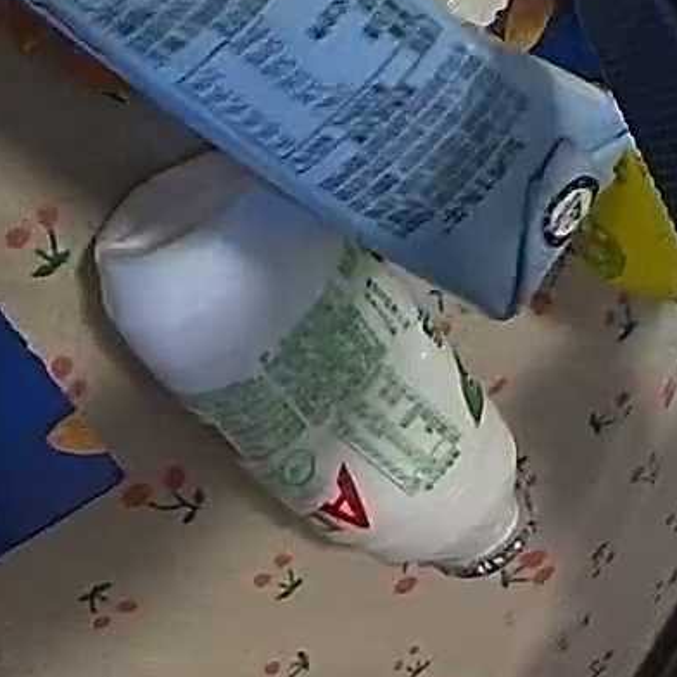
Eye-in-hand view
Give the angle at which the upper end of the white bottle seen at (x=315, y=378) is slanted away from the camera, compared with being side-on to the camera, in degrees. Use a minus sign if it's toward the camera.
-41

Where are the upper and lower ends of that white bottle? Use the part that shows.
(x=142, y=182) and (x=499, y=558)

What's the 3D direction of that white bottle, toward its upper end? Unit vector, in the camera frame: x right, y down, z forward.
x=-0.50, y=-0.62, z=-0.61

